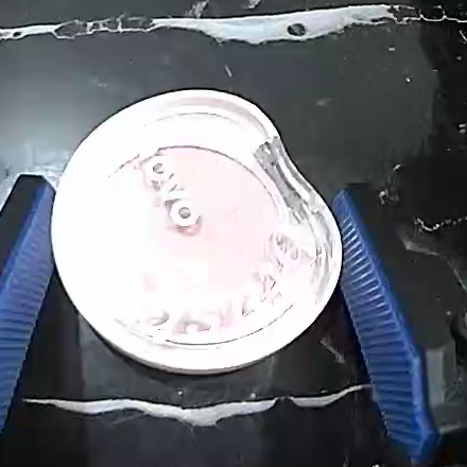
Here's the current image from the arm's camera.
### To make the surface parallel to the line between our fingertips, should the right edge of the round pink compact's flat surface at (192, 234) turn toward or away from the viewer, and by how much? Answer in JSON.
{"turn": "toward", "degrees": 3}

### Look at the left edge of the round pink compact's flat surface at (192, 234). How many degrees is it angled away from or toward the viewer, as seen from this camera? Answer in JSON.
{"direction": "toward", "degrees": 4}

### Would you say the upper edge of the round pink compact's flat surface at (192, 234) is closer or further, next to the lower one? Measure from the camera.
Further.

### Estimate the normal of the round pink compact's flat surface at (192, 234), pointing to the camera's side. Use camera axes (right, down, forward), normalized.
[0.12, -0.26, -0.96]

